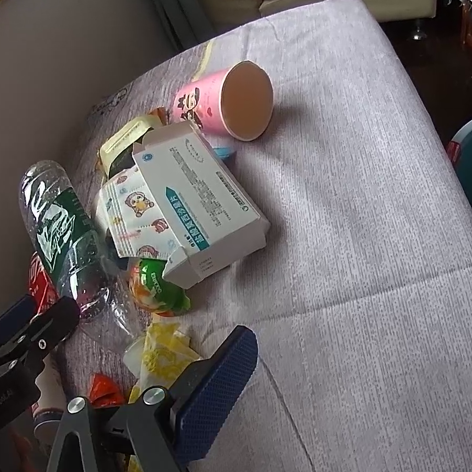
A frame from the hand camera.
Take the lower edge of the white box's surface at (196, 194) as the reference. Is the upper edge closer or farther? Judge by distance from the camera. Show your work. Normal (right, down, forward): (0.07, -0.55, -0.83)
Result: farther
